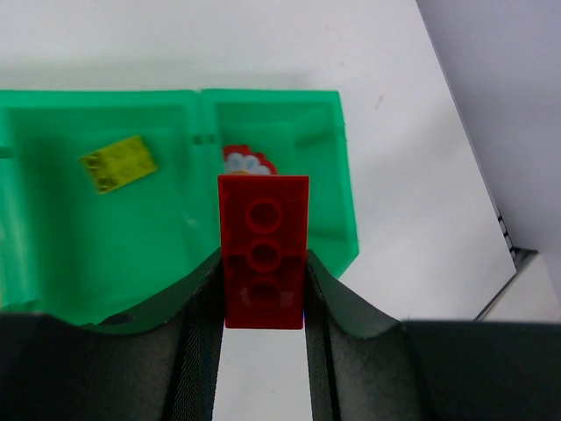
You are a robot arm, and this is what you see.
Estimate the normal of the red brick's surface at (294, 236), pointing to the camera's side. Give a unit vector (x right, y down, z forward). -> (0.06, 0.23, -0.97)
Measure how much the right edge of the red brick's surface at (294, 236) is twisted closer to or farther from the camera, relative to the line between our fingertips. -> 4° farther.
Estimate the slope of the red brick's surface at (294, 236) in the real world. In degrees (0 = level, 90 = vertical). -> 25°.
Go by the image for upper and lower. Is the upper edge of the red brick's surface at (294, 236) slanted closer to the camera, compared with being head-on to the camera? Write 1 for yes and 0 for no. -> 1
